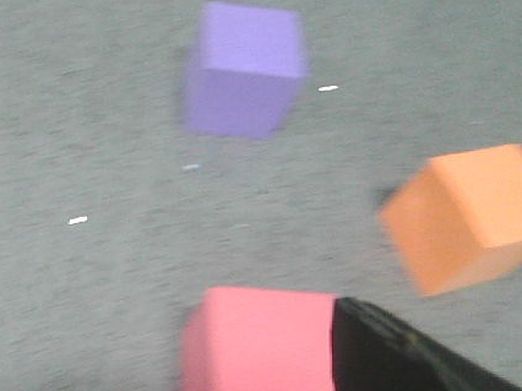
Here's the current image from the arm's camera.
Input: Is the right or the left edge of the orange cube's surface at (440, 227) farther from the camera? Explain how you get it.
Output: Normal (right, down, forward): (-0.87, 0.15, -0.47)
Result: the left edge
